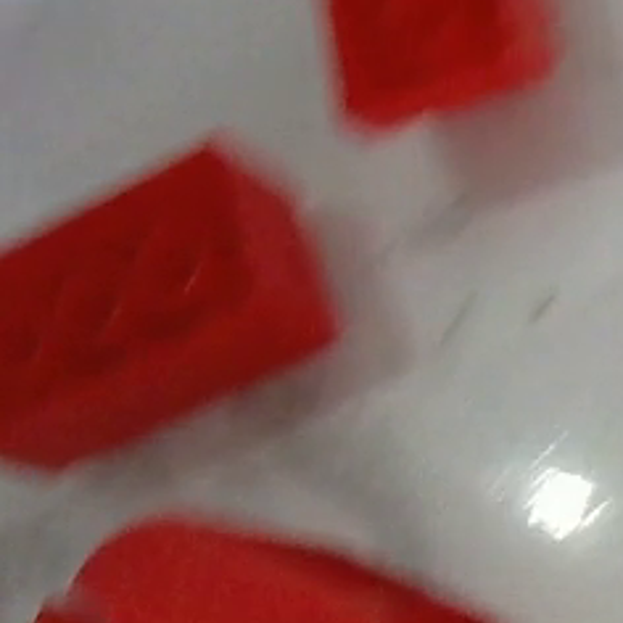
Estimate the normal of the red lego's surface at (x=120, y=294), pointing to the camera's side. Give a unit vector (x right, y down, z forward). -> x=-0.61, y=-0.22, z=-0.76
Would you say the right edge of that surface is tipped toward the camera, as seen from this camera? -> Yes.
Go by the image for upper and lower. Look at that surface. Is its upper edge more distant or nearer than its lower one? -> More distant.
